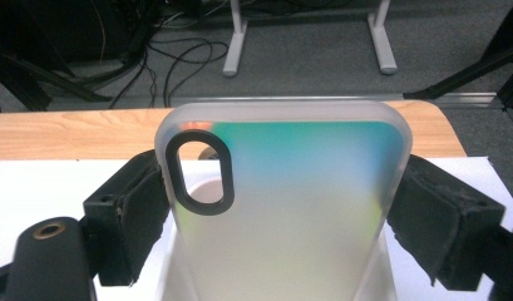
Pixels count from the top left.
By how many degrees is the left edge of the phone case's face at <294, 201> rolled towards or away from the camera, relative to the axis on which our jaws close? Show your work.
Normal (right, down, forward): [0.01, 0.48, -0.88]
Line between the fingertips: [1.00, 0.01, 0.04]
Result: Away from the camera by 1 degree.

